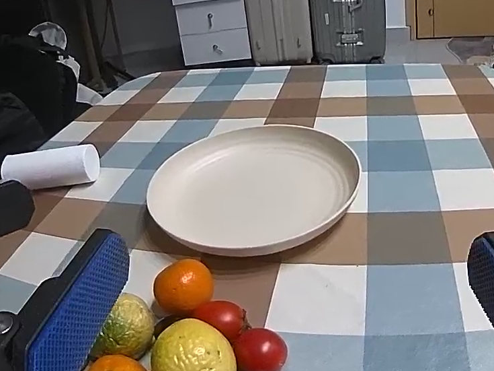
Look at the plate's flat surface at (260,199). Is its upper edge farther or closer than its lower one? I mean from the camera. farther
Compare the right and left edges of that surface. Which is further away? left
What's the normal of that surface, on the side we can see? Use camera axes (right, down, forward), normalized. [-0.15, -0.80, -0.58]
